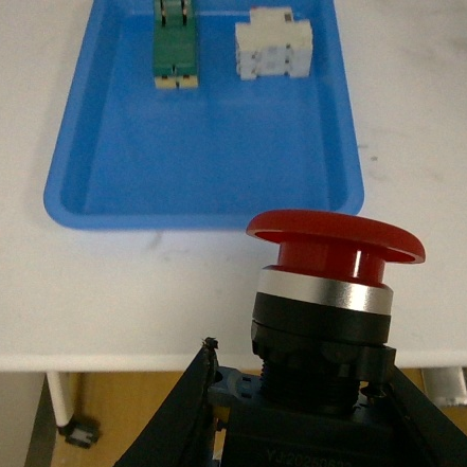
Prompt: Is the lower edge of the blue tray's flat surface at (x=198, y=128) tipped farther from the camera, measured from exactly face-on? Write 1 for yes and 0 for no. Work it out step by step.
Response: Normal (right, down, forward): [-0.03, -0.48, -0.88]
Result: 0

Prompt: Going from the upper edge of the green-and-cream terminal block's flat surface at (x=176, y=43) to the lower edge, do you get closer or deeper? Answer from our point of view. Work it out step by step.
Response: Normal (right, down, forward): [-0.05, -0.41, -0.91]
Result: closer

